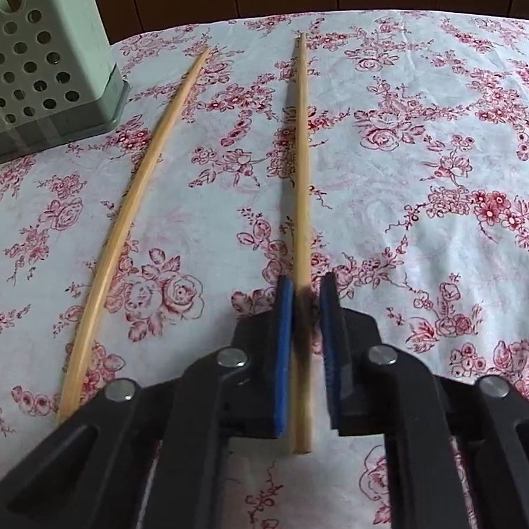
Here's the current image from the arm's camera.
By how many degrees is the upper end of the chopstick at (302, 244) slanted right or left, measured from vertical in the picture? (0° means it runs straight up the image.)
0 deg.

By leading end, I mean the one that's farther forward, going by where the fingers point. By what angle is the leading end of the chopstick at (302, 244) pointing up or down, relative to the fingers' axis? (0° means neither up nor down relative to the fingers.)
35 deg up.

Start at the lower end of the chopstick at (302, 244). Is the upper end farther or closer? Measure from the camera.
Farther.

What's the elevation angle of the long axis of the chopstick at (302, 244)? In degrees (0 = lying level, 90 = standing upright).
0 deg.

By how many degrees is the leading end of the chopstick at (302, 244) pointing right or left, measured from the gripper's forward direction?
0 deg.

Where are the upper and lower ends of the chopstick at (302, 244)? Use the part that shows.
(302, 33) and (302, 453)

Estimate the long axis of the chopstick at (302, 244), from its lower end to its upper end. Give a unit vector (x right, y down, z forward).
(0.06, -0.87, 0.49)

